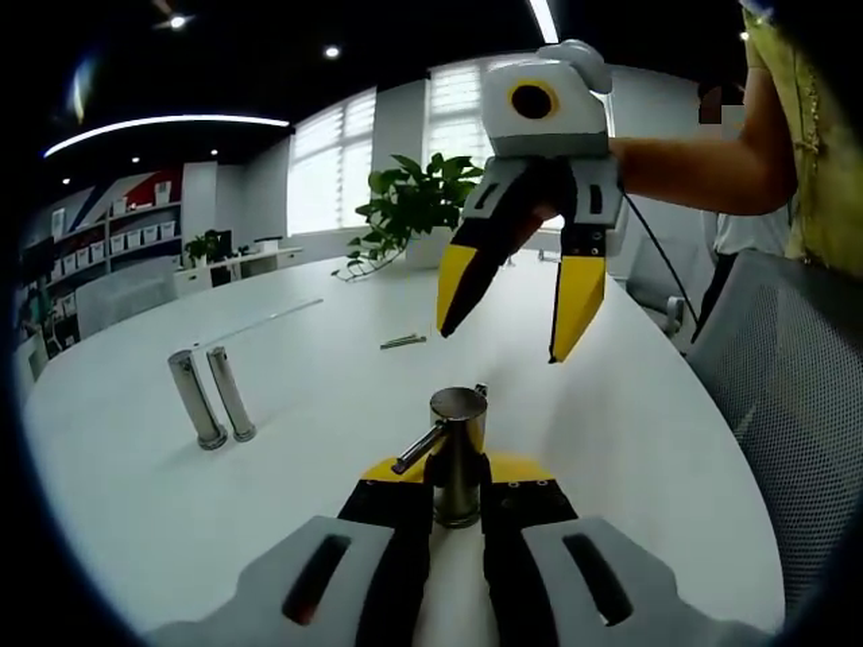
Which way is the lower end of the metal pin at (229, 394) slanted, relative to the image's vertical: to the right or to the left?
right
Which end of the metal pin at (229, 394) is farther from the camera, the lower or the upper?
lower
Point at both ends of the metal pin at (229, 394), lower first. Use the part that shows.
(248, 440) and (214, 347)
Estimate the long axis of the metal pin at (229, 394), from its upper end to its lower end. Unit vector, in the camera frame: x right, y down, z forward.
x=0.02, y=0.95, z=0.33
